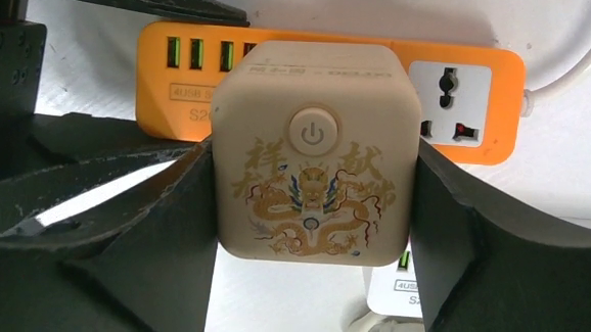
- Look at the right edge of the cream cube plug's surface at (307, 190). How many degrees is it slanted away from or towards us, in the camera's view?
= towards us by 3°
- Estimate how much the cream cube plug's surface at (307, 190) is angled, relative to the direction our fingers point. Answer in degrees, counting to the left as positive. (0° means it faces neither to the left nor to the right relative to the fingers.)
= 2
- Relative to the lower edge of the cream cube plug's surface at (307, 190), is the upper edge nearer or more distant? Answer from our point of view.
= nearer
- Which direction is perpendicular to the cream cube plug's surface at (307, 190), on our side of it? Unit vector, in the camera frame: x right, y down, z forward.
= x=-0.07, y=0.39, z=-0.92
